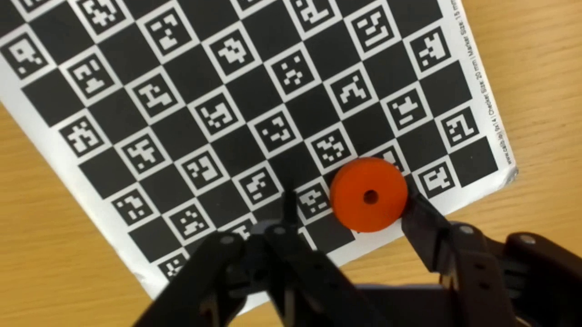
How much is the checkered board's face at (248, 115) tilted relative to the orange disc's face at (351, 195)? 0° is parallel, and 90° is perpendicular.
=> 4 degrees
